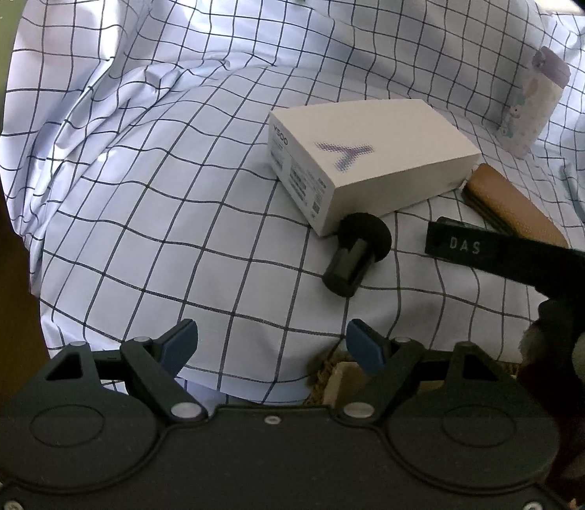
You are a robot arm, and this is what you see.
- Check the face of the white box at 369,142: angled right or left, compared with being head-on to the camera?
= Right.
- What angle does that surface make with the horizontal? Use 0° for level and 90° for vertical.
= 6°.
